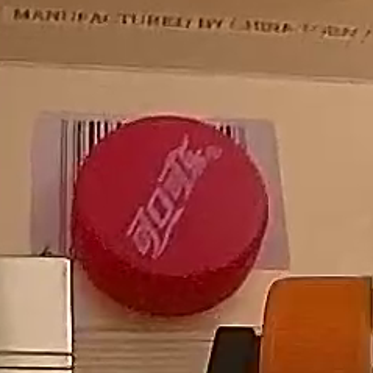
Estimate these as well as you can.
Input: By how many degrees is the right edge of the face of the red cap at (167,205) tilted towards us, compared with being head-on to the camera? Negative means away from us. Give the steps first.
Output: Normal (right, down, forward): x=0.11, y=-0.49, z=-0.87
Result: -6
